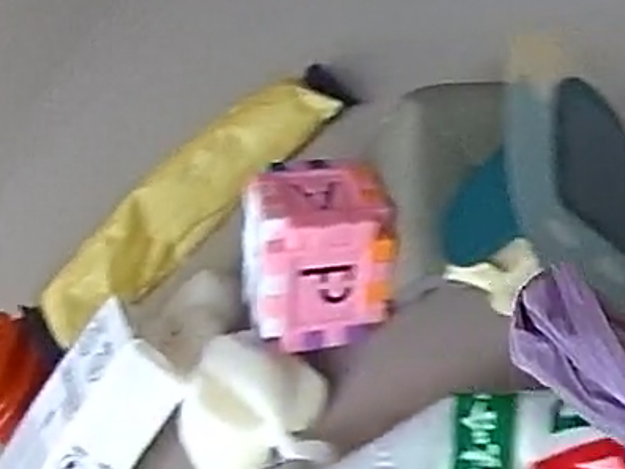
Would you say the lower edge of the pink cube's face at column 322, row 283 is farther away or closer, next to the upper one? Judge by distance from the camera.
farther away
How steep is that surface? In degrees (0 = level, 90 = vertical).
81°
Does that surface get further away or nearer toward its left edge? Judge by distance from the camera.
nearer
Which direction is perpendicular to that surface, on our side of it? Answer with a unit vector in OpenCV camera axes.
x=0.19, y=0.47, z=-0.86
